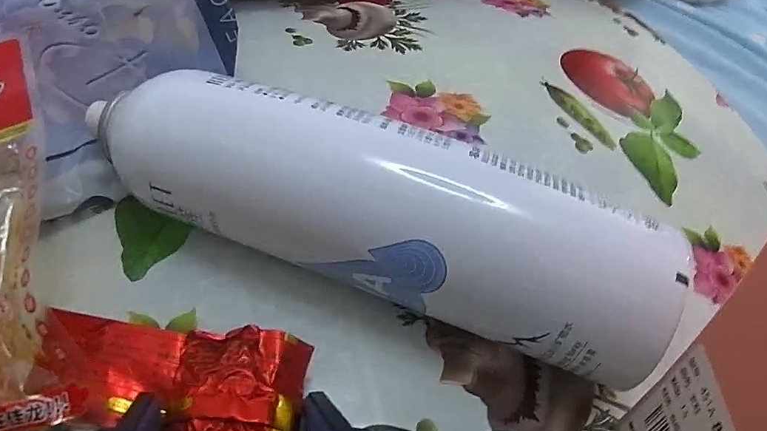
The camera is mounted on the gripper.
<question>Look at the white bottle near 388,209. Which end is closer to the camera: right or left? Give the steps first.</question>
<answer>Ends: left 90,106; right 673,336
Axis, right to left (right, down, forward): (-0.92, -0.36, 0.16)
Result: right</answer>
